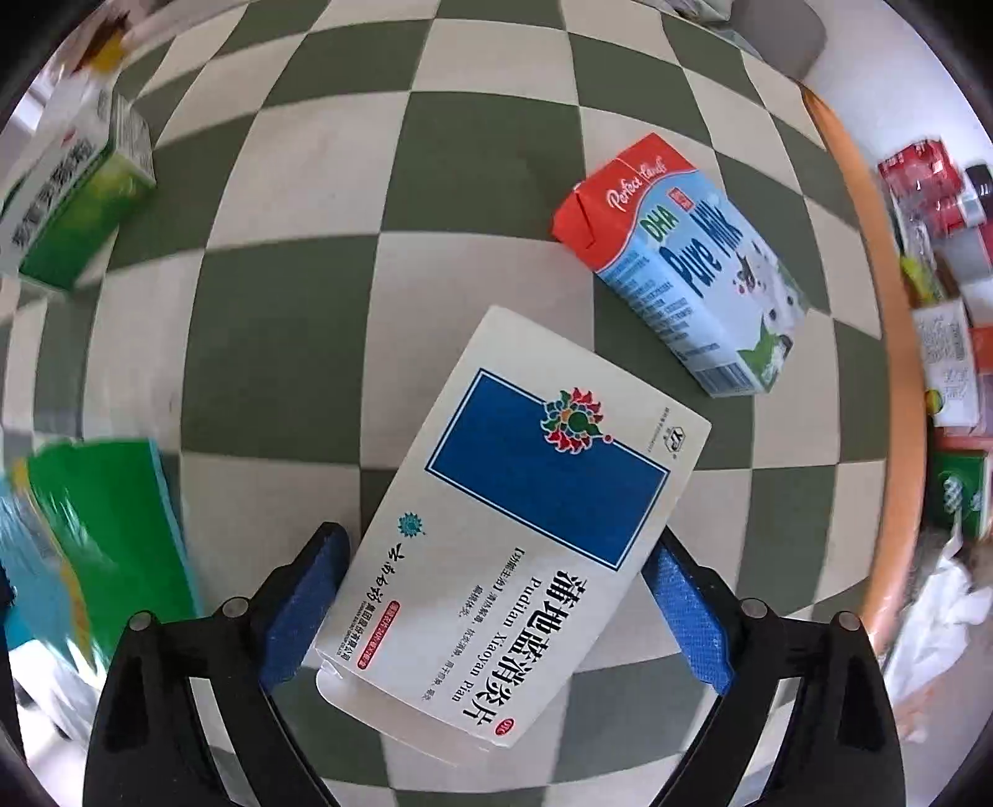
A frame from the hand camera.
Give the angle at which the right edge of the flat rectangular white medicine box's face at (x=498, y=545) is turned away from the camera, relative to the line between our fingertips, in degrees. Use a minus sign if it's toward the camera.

0

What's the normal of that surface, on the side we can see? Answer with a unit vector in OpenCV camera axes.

(0.01, -0.16, -0.99)

